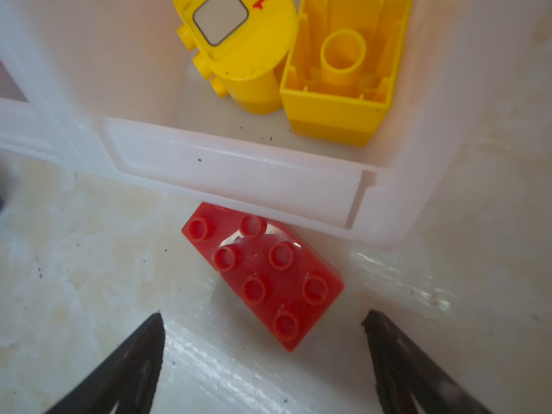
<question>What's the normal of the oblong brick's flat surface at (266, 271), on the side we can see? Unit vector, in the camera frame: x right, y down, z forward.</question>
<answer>(-0.18, -0.07, -0.98)</answer>
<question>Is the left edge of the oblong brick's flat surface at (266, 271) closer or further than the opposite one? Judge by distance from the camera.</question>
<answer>Further</answer>
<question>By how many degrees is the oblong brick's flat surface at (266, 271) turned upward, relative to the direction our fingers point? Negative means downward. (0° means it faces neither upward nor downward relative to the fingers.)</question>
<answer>34</answer>
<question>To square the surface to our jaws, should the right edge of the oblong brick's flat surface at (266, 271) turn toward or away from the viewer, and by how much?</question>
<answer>Turn it 13 degrees away from the viewer</answer>
